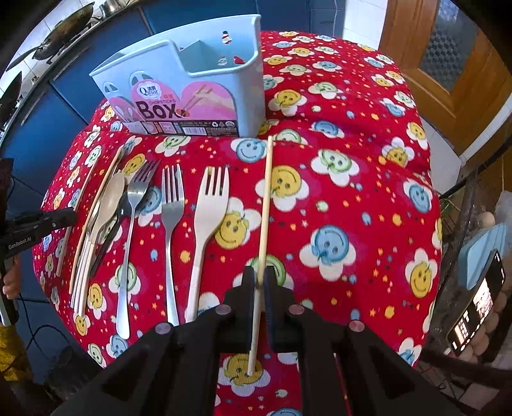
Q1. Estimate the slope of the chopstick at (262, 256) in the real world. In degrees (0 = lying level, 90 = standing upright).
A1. 3°

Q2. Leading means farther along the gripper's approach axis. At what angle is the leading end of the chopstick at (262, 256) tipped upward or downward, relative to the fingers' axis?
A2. 55° upward

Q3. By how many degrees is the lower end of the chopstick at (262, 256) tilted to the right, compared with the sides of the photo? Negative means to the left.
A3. -5

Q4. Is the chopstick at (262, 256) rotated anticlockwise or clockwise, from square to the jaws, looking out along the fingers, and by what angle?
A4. 6° clockwise

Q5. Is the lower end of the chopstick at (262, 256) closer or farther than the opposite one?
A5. Closer

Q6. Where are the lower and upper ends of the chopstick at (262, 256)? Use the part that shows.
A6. (251, 375) and (270, 135)

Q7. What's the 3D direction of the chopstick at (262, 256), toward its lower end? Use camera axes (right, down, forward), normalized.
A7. x=-0.08, y=0.91, z=-0.41

